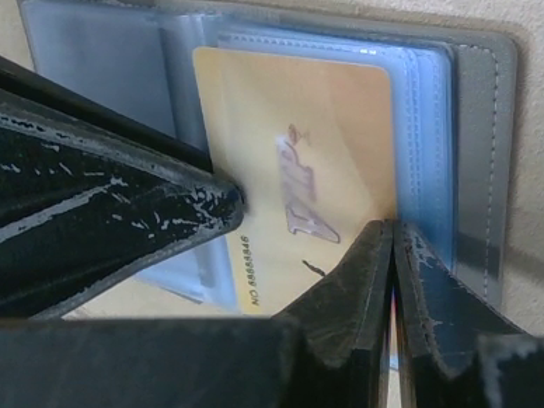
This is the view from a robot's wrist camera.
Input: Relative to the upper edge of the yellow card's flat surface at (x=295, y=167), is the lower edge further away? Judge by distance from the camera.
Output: yes
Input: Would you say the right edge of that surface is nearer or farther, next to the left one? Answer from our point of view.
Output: nearer
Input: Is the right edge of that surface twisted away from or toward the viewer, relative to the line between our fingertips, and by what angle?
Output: toward by 24 degrees
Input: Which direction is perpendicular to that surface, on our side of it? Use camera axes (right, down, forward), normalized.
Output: x=-0.56, y=0.47, z=-0.69
